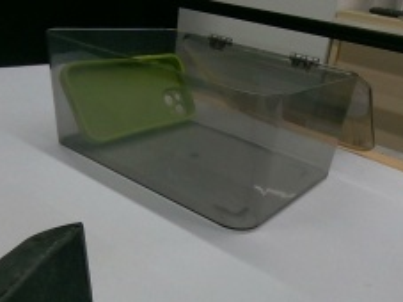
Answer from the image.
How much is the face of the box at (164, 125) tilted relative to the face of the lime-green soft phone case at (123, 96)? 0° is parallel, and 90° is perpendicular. 0°
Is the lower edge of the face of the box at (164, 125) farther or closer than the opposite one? farther
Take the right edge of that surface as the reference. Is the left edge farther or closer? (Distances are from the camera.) farther
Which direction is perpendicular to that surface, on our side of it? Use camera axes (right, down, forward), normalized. [-0.63, 0.24, -0.73]
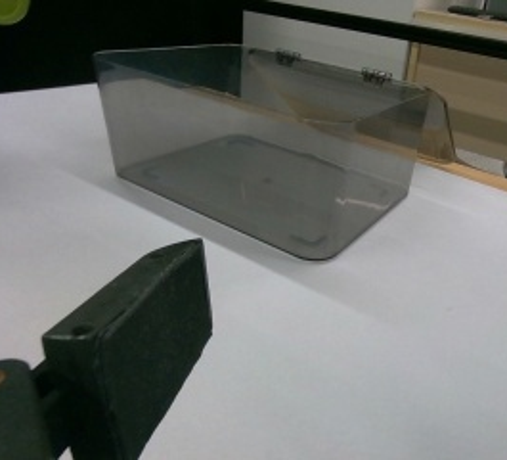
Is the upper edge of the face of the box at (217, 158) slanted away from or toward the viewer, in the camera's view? toward
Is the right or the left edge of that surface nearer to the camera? right
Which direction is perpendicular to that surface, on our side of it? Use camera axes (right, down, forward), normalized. [-0.66, 0.40, -0.64]
